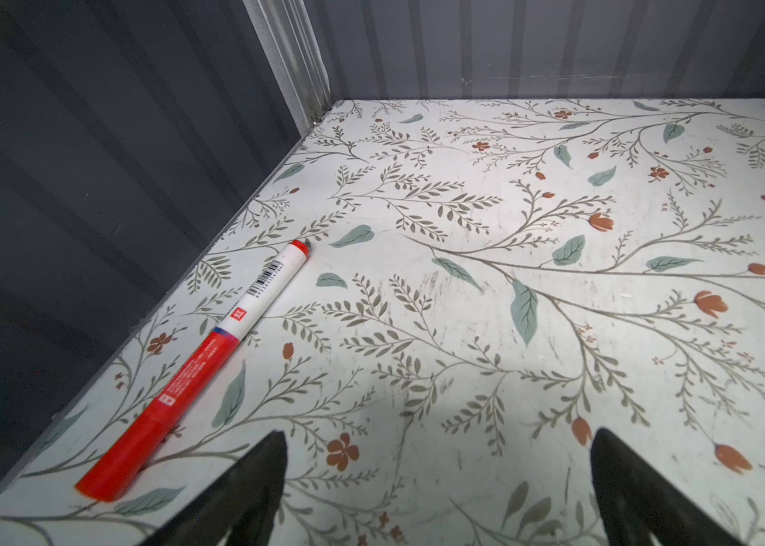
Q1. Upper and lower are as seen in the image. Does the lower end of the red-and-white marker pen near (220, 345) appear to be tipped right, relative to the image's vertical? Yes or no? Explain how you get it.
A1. Ends: lower (95, 499); upper (304, 243)
Result: No

